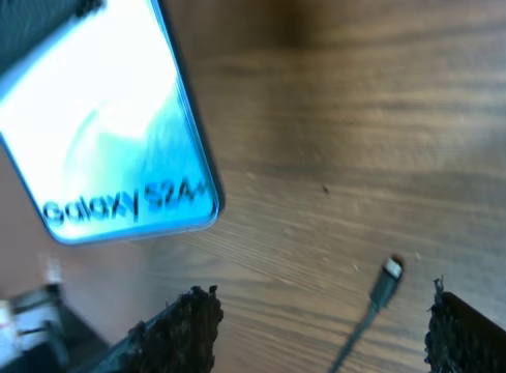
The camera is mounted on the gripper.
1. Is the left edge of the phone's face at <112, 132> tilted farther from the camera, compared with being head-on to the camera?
yes
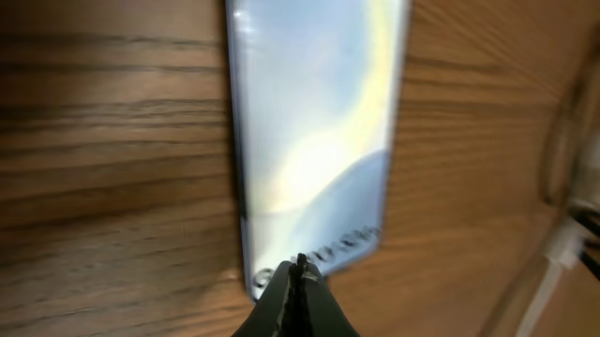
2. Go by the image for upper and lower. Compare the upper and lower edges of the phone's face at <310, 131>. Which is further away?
lower
